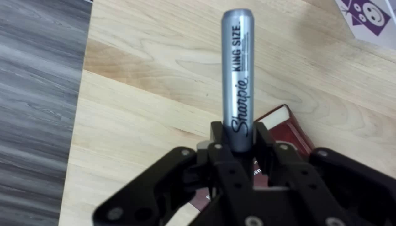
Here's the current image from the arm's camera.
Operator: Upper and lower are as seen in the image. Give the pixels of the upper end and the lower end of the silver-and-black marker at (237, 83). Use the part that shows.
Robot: (235, 9) and (239, 152)
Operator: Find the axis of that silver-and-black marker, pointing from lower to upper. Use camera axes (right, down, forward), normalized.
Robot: (-0.07, -0.97, -0.23)
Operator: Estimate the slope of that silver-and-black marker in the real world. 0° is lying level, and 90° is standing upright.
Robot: 15 degrees
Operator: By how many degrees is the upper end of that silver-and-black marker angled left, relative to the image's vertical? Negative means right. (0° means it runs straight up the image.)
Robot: 1
